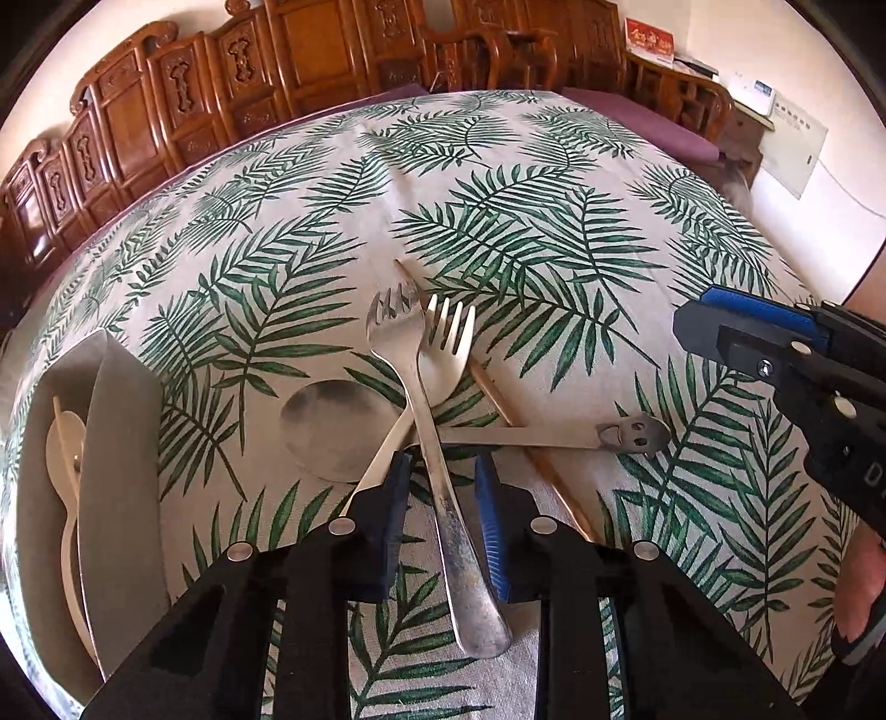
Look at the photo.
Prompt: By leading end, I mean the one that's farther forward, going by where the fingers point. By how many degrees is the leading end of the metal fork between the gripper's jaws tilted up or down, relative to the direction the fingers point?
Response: up by 50 degrees

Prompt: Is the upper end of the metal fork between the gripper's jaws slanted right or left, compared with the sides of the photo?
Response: left

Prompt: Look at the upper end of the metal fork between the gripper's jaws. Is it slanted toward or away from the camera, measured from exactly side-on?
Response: away from the camera

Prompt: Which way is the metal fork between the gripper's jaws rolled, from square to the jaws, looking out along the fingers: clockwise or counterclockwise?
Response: counterclockwise

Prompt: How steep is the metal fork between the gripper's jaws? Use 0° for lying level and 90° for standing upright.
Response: 6 degrees

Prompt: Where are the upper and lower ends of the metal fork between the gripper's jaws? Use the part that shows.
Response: <387, 288> and <491, 657>

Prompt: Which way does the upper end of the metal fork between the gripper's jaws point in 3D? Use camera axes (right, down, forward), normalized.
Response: (-0.27, -0.86, 0.44)

